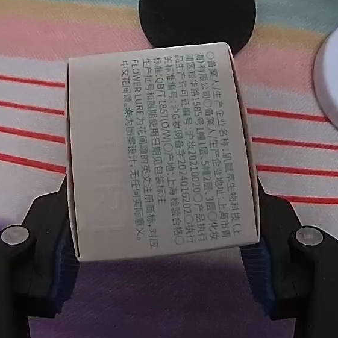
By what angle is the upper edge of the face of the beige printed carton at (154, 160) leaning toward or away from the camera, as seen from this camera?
7 degrees away from the camera
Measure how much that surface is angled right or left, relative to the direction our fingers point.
2 degrees left
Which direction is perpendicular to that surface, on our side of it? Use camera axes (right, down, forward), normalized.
x=0.01, y=-0.10, z=-0.99
